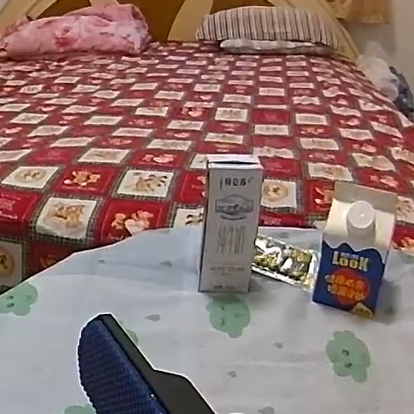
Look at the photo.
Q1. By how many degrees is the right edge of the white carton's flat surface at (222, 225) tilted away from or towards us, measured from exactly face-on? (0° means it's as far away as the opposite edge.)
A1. 7° away

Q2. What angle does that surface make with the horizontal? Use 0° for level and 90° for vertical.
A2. 90°

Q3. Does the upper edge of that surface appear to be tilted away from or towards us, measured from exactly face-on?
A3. Towards

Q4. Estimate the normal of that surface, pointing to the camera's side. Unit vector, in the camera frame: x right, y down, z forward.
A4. [0.09, 0.39, -0.92]

